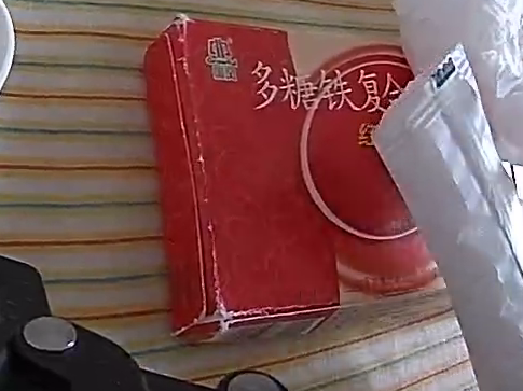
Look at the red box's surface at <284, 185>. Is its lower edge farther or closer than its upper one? Closer
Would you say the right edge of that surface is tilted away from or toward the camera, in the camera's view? Away
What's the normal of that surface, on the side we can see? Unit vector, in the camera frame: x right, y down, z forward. [0.55, -0.32, -0.77]
